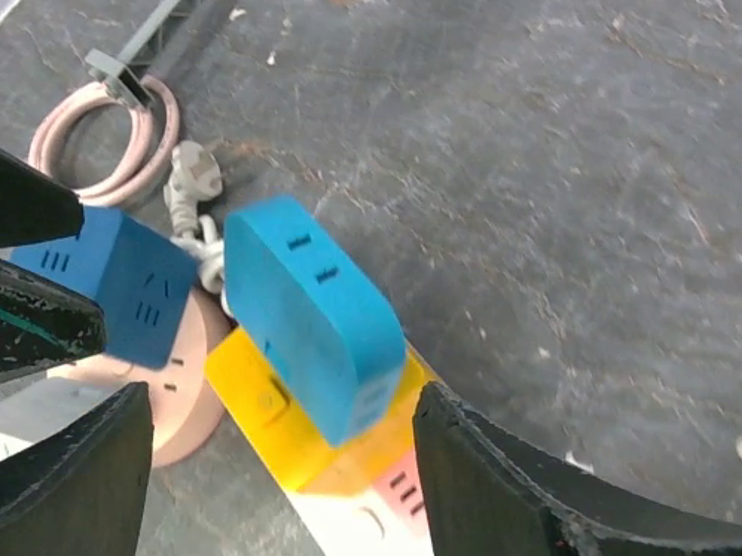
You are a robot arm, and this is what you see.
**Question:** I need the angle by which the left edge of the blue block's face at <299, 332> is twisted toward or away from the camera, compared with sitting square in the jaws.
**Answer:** away by 57°

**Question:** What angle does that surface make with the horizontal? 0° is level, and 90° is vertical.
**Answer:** 54°

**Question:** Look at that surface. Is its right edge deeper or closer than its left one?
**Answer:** closer

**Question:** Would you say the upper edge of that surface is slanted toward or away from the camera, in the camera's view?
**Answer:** toward

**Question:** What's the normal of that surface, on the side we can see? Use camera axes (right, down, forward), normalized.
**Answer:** (-0.78, 0.36, -0.51)

